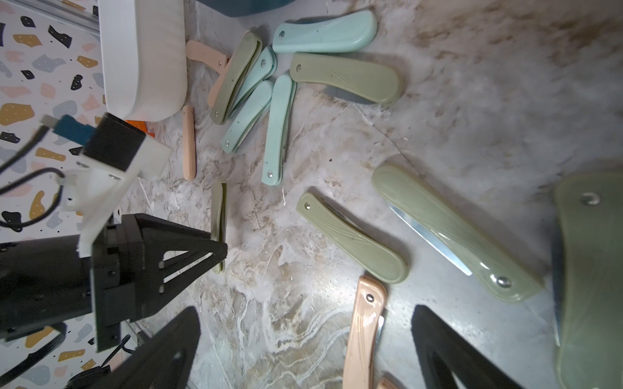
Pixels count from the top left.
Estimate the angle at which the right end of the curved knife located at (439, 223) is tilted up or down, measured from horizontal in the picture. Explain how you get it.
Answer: Ends: right (530, 298); left (375, 170)
Result: down by 39°
